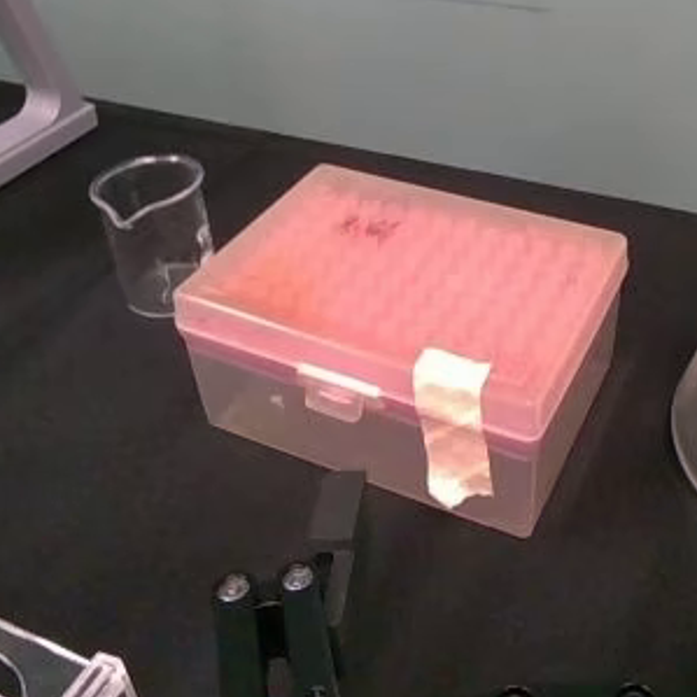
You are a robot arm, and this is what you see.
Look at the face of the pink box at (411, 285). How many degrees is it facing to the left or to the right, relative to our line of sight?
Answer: 5° to the left
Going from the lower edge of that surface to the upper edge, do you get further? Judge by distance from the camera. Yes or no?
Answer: Yes
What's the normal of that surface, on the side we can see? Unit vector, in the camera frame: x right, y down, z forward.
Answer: x=-0.09, y=-0.73, z=-0.68
